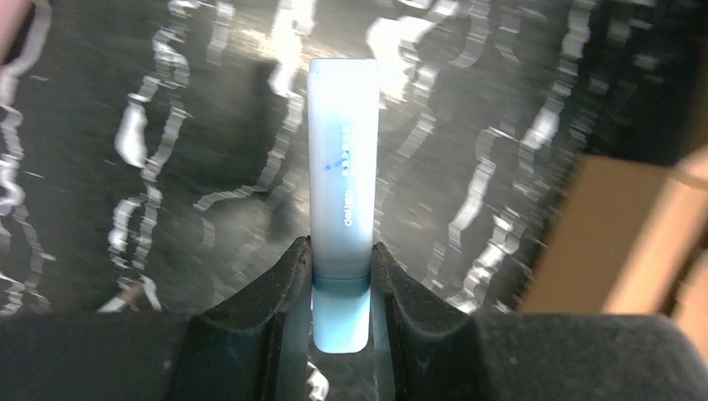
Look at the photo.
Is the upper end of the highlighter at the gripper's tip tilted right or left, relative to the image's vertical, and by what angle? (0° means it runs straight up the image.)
Right by 1°
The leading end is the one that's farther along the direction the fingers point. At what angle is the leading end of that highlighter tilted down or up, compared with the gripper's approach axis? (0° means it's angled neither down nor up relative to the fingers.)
Up by 61°
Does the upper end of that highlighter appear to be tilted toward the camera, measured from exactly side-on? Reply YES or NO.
YES
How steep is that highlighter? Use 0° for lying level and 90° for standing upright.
0°
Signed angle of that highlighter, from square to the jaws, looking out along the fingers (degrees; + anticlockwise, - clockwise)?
-1
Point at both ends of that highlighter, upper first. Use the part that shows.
(346, 58) and (339, 353)
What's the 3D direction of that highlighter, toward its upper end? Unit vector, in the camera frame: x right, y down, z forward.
(0.03, -0.93, -0.36)
